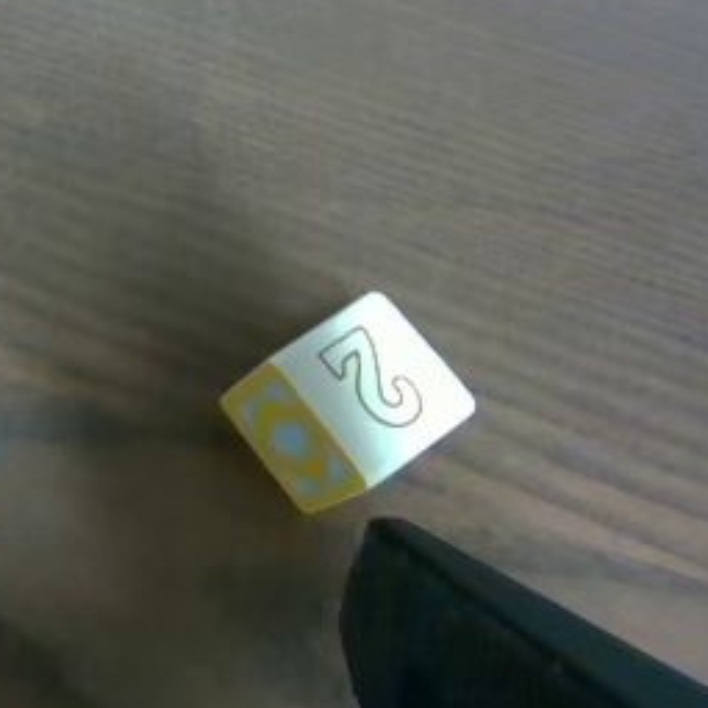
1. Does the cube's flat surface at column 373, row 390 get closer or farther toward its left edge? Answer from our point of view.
Closer.
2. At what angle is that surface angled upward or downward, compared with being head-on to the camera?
17 degrees upward.
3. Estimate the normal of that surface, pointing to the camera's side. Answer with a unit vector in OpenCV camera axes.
[0.39, -0.30, -0.87]
